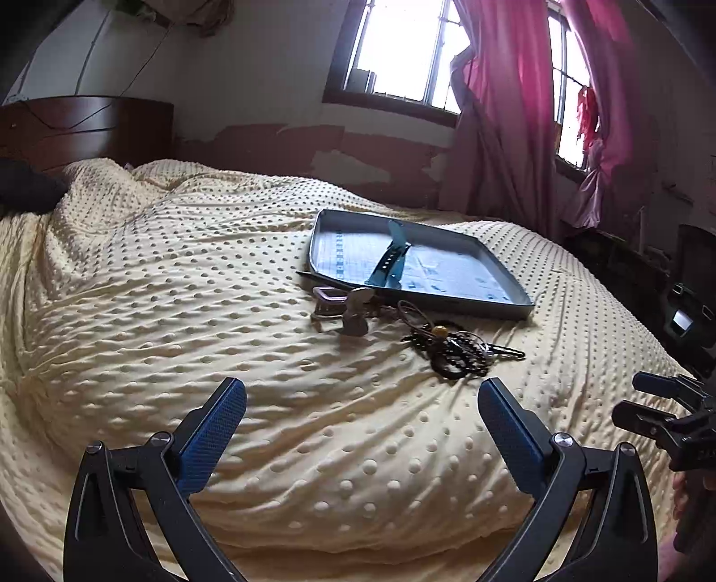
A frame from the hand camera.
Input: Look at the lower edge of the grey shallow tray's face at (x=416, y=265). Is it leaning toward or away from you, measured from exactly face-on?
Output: toward
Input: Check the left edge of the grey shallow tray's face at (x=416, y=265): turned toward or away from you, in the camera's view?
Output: toward
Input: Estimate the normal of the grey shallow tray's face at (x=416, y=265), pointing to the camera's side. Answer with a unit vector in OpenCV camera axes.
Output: (0.21, -0.79, -0.58)
